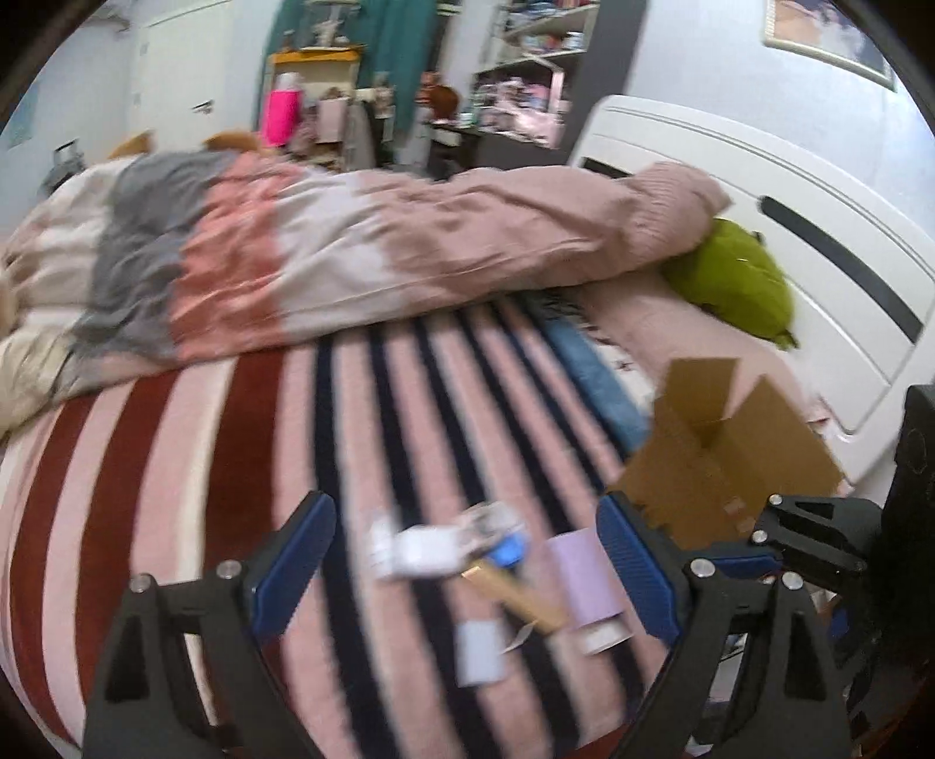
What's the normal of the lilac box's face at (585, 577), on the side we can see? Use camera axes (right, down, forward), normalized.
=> x=0.11, y=-0.77, z=-0.63
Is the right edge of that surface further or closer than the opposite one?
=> further
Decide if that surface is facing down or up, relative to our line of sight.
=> up
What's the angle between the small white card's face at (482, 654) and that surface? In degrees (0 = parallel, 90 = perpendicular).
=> 9°
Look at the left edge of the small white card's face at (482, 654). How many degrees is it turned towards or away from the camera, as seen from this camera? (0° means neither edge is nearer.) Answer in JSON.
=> {"direction": "towards", "degrees": 17}
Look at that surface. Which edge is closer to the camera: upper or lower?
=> the lower edge
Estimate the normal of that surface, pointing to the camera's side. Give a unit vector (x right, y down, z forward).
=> x=0.25, y=-0.79, z=-0.57
